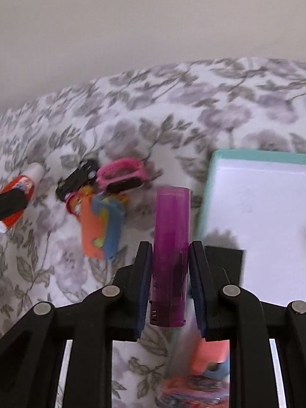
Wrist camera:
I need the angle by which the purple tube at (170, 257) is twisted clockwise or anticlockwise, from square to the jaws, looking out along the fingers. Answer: 5 degrees clockwise.
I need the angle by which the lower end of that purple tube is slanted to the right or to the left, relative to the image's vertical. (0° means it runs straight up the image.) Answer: 4 degrees left.
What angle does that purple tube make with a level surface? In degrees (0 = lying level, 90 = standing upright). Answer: 11 degrees.
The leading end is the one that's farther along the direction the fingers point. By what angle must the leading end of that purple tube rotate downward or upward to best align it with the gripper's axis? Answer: Turn it 60 degrees down.
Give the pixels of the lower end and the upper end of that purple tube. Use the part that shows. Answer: (165, 326) and (175, 186)
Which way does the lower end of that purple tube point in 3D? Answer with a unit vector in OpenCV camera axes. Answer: x=-0.09, y=0.98, z=-0.19
